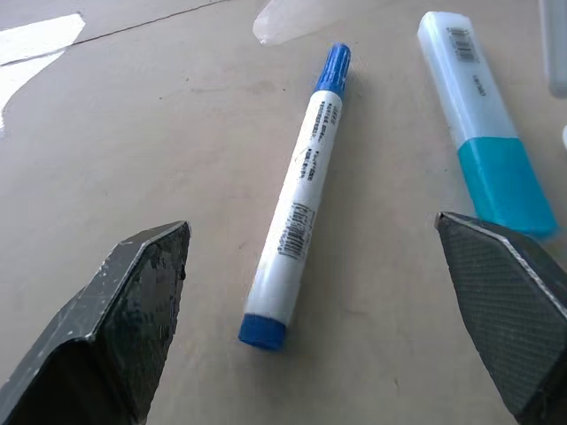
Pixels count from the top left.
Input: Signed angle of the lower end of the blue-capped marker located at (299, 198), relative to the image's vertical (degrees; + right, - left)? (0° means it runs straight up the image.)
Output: -16
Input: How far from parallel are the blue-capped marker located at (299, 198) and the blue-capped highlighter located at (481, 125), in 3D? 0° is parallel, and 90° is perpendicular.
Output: 15°
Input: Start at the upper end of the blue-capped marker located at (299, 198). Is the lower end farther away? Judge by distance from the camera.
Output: no
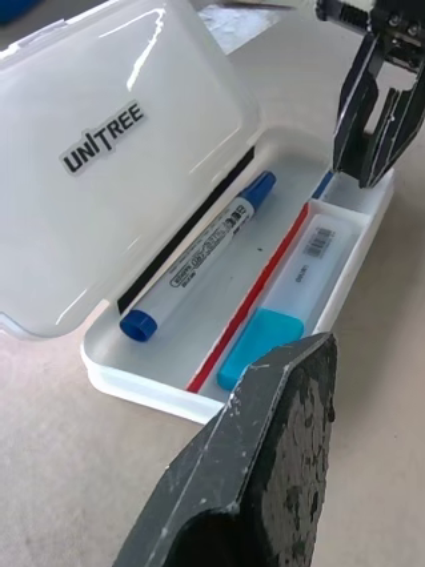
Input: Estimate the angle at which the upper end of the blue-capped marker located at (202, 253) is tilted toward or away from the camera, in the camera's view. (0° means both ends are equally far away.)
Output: away by 40°
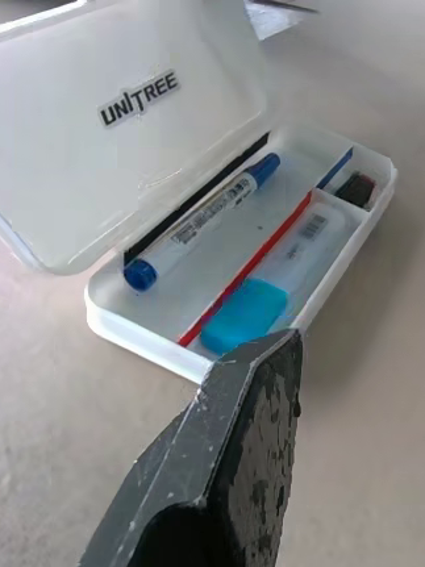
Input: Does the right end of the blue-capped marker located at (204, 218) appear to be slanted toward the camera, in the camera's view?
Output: no
